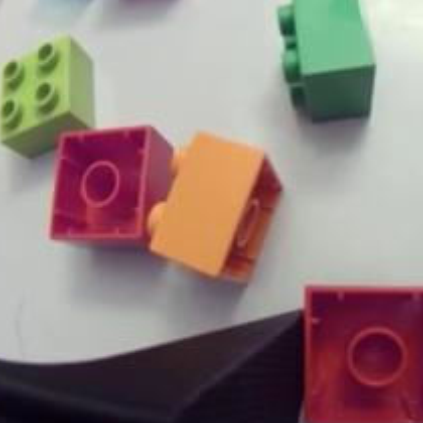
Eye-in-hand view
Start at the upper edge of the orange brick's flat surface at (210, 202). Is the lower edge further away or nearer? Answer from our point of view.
Nearer.
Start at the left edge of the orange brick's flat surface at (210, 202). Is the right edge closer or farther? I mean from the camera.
Closer.
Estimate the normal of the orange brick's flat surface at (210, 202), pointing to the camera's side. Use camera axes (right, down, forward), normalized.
[-0.28, -0.23, -0.93]
